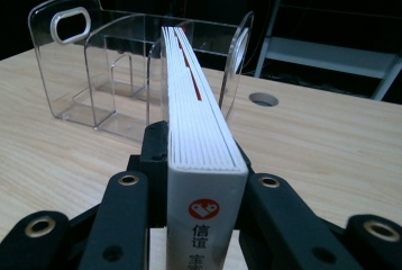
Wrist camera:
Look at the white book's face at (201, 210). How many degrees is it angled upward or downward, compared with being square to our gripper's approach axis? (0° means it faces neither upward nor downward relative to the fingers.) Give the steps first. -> Normal (right, down, forward): (0.13, 0.49, -0.86)
Fingers: (-0.14, -0.31, 0.94)
Result: Downward by 11°
